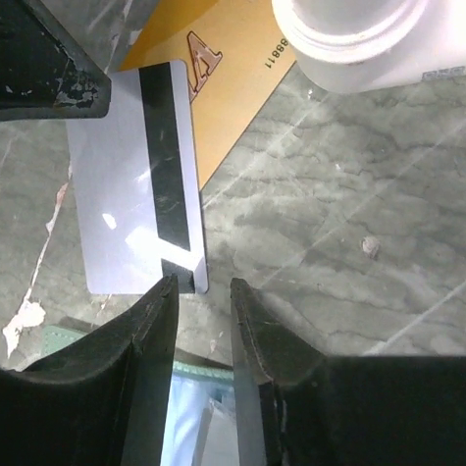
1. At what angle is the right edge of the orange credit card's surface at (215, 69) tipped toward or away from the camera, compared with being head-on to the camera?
19 degrees toward
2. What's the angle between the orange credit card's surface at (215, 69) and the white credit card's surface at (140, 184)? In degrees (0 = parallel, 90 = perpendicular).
0 degrees
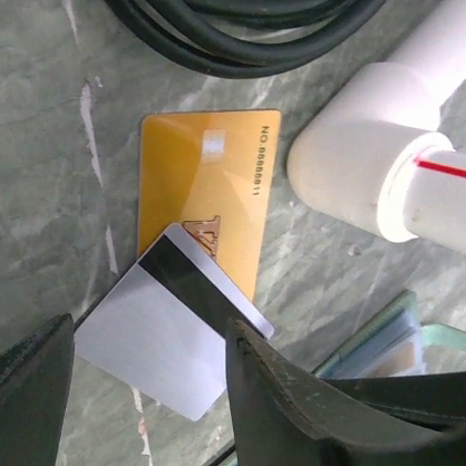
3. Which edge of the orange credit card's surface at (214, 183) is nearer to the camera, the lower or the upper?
upper
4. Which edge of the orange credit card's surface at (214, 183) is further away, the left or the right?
right
